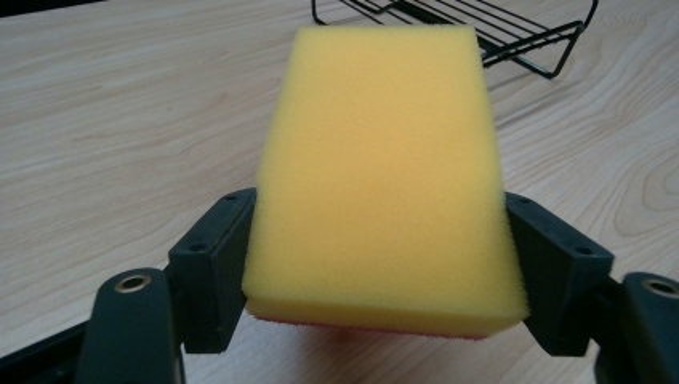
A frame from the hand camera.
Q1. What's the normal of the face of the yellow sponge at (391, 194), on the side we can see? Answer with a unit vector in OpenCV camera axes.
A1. x=-0.05, y=-0.49, z=-0.87

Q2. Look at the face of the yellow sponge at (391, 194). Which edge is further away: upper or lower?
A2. Upper

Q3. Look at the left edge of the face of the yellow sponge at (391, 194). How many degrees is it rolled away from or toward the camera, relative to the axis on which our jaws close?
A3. Away by 3°

